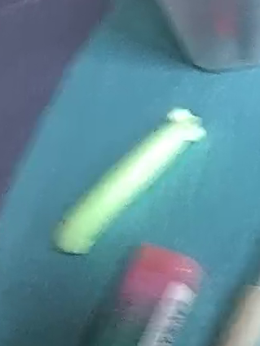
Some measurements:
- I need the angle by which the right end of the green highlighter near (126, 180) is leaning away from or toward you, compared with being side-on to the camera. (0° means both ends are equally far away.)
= 1° away from me
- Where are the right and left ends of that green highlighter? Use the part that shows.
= (196, 115) and (59, 249)
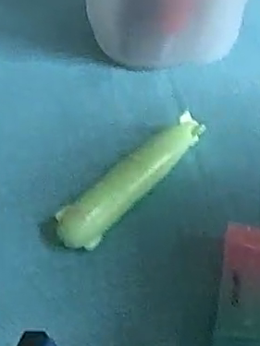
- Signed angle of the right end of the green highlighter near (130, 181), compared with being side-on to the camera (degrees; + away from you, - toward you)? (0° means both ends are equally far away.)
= 30
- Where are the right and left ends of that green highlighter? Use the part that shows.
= (199, 120) and (61, 243)
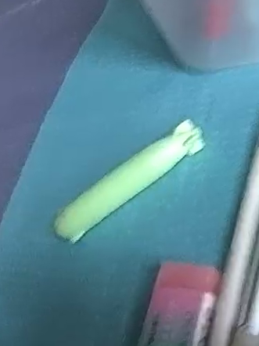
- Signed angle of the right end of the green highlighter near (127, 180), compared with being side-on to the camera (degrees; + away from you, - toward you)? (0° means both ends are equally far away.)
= -9
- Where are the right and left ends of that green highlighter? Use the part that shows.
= (200, 129) and (57, 234)
